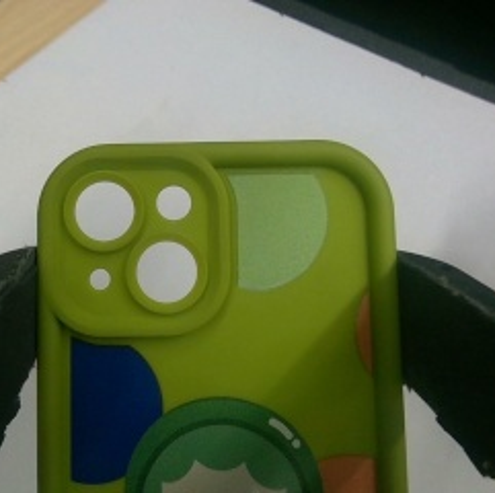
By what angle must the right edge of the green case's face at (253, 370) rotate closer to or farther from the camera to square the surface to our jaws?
Turn it farther from the camera by 1°
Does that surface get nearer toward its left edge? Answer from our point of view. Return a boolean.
True
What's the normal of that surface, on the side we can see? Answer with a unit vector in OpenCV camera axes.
x=0.15, y=-0.11, z=-0.98
